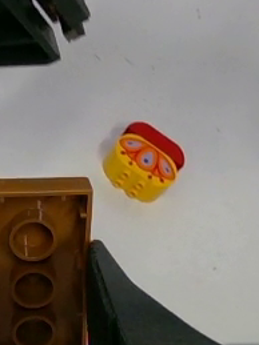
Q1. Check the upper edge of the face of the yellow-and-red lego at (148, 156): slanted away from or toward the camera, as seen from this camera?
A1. Away

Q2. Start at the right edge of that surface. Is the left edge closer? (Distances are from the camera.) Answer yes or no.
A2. Yes

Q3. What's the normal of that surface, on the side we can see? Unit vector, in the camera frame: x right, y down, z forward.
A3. x=0.41, y=-0.48, z=-0.78

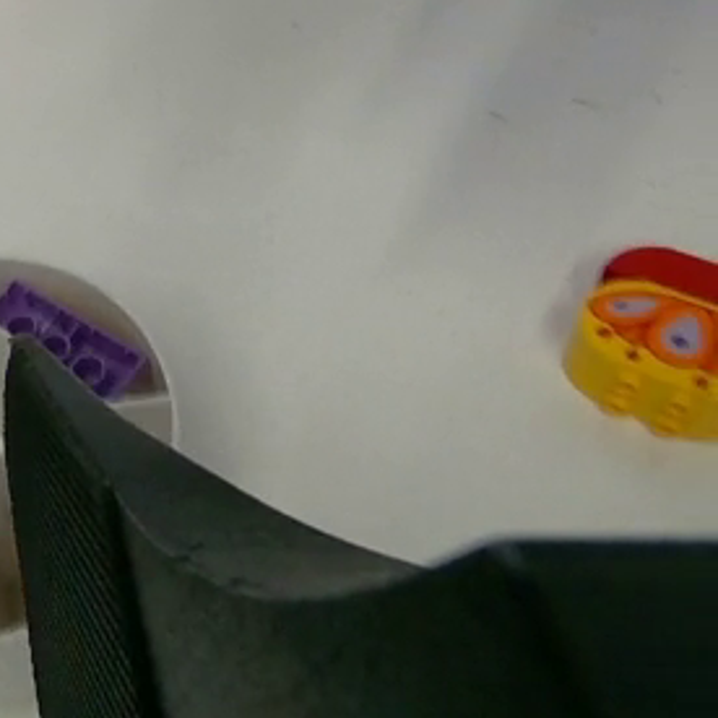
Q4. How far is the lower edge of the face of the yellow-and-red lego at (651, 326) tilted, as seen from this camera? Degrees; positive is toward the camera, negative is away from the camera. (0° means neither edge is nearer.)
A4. 34

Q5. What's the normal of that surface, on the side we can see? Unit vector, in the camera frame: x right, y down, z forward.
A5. x=0.06, y=-0.51, z=-0.86

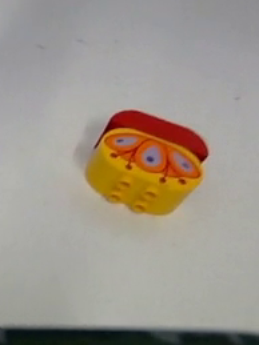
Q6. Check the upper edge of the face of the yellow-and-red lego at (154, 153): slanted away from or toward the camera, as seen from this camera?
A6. Away

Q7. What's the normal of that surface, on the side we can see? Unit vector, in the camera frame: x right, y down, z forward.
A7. x=0.35, y=-0.57, z=-0.74

